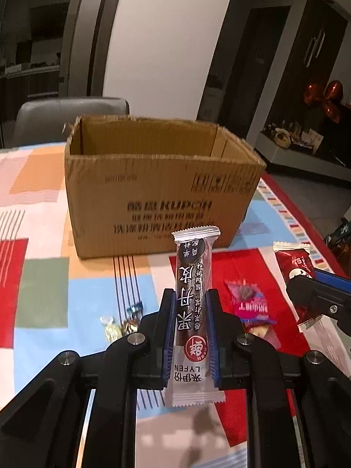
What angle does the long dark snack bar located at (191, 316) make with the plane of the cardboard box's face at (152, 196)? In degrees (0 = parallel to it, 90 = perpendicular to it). 70 degrees
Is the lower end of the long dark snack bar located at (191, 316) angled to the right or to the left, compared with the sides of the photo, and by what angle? 2 degrees left
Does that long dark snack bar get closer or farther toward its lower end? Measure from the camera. closer
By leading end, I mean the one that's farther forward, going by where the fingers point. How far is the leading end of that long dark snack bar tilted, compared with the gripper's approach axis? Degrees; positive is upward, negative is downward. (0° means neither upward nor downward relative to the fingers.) 40
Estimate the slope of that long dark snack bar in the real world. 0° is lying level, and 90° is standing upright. 10 degrees
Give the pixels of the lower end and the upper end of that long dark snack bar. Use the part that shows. (188, 406) and (194, 225)
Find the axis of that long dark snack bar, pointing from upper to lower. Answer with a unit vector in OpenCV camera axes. [-0.07, 0.81, -0.58]
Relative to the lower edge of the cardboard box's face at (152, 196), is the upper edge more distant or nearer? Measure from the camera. nearer
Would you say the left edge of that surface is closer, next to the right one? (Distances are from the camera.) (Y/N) Y
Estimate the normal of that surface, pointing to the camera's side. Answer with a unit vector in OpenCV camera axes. [0.25, 0.71, -0.66]
